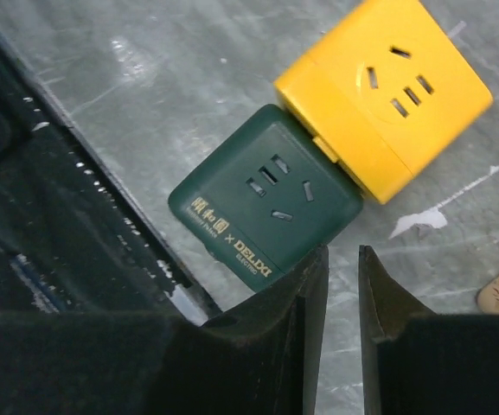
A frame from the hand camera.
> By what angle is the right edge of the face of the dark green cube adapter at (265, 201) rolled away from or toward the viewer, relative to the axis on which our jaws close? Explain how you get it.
Normal (right, down, forward): [-0.24, 0.17, -0.96]
Line between the fingertips: [0.96, 0.00, -0.28]
Result: Away from the viewer by 2°
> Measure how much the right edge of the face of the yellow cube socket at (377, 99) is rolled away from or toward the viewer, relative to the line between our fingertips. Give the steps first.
Normal (right, down, forward): [-0.20, 0.06, -0.98]
Line between the fingertips: [0.96, 0.00, -0.28]
Result: Away from the viewer by 5°
